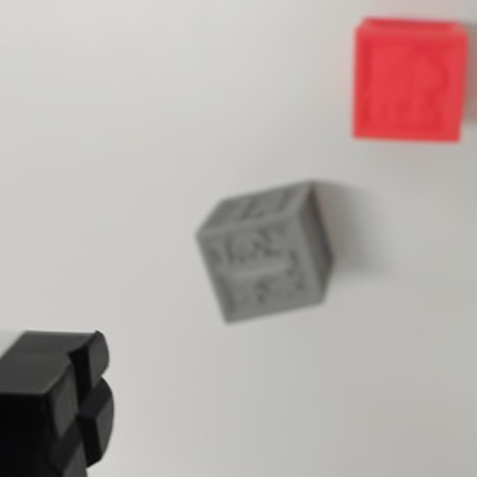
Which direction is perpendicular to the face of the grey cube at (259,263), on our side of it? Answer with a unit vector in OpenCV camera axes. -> (-0.26, 0.34, -0.90)
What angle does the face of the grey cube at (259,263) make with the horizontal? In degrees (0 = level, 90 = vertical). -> 2°
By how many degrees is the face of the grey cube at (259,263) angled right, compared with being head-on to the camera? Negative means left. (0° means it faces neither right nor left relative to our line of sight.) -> -14
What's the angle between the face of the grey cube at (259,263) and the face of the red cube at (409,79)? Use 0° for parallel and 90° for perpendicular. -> 6°
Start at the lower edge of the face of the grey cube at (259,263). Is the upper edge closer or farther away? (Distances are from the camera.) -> closer
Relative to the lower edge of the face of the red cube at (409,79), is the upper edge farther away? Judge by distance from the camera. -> no
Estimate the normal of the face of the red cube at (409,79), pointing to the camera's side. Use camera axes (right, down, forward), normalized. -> (-0.16, 0.36, -0.92)
